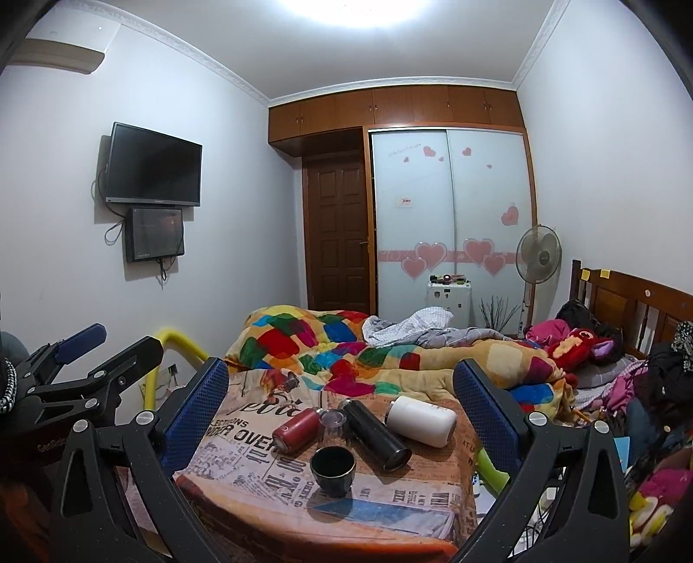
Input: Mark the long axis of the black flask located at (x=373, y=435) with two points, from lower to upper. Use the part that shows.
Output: (x=402, y=467) and (x=344, y=401)
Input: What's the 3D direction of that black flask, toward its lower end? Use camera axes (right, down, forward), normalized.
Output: [0.45, 0.19, -0.87]
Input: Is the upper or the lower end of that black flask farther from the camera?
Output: upper
